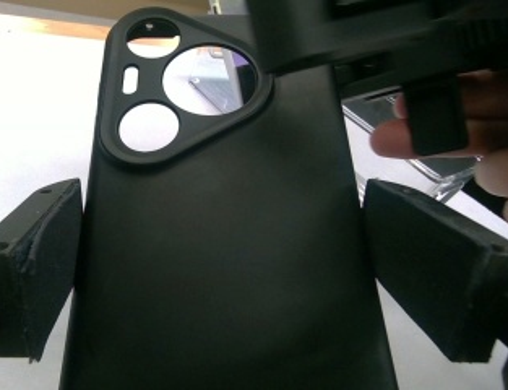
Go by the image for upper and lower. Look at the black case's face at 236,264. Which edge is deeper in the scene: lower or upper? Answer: upper
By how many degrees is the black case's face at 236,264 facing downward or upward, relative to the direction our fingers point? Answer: up by 37 deg
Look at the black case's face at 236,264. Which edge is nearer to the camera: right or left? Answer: left
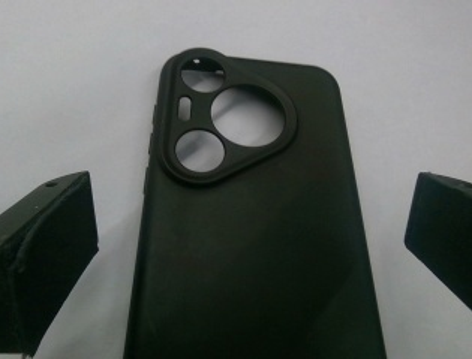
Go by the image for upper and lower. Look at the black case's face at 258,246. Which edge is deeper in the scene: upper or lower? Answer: upper
